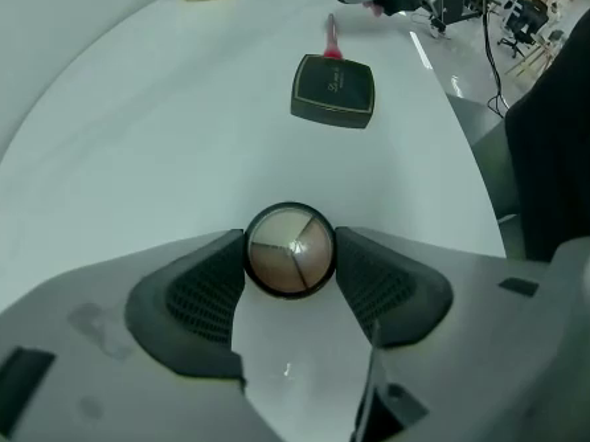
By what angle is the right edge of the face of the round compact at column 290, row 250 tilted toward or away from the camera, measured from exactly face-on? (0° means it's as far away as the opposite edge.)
Toward the camera by 1 degree.
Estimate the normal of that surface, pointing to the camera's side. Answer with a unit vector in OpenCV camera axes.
x=0.00, y=-0.19, z=-0.98
